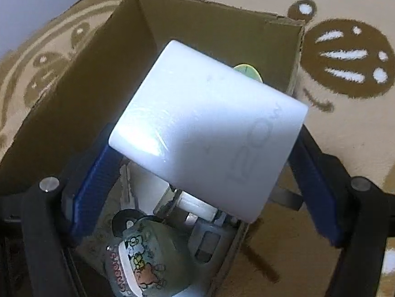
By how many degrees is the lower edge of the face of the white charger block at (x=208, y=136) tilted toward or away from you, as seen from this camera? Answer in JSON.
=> {"direction": "toward", "degrees": 7}
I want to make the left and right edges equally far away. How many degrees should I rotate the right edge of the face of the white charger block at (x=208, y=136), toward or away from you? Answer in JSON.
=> {"turn": "away", "degrees": 1}
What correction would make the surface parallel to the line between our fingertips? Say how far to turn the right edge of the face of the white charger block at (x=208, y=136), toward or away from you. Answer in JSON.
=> {"turn": "away", "degrees": 2}
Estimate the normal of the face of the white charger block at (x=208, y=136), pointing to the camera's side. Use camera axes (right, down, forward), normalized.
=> (-0.06, -0.08, -1.00)
